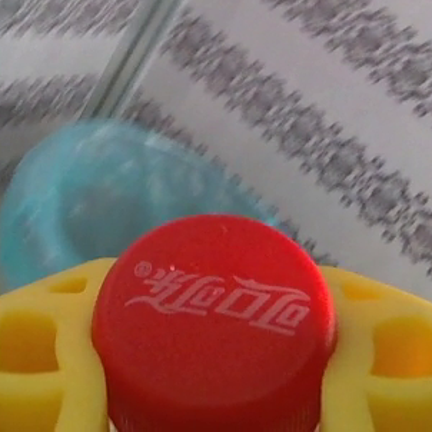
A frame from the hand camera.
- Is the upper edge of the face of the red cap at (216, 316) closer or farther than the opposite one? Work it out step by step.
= Normal (right, down, forward): (-0.01, -0.50, -0.87)
Result: Farther.
